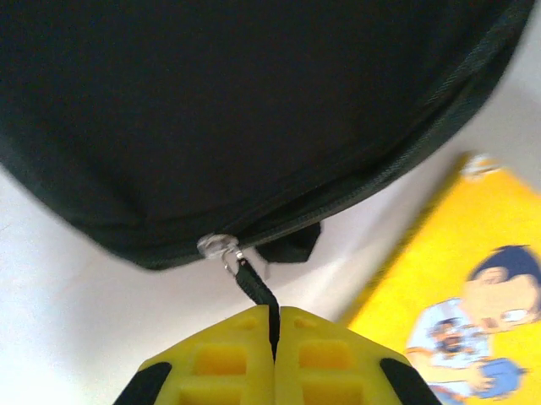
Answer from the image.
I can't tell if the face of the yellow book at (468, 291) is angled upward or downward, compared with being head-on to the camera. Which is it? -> down
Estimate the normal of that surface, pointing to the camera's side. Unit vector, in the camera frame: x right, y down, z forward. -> x=-0.01, y=0.09, z=-1.00
